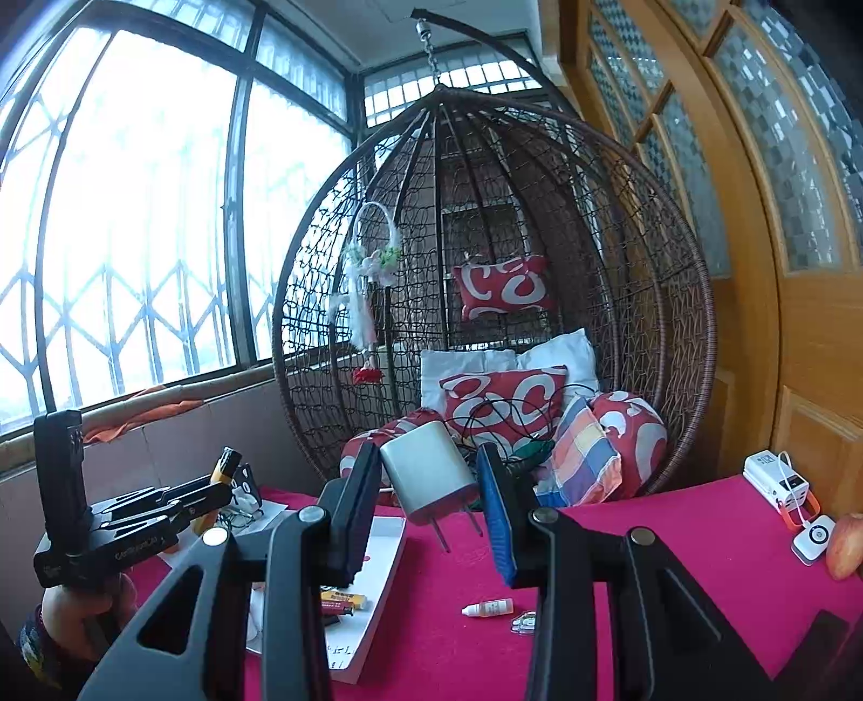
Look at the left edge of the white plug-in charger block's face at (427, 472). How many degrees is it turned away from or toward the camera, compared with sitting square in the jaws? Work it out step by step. Normal (right, down, forward): (-0.17, -0.60, -0.78)
Line between the fingertips: (1.00, 0.00, 0.01)
Result: 10° away from the camera
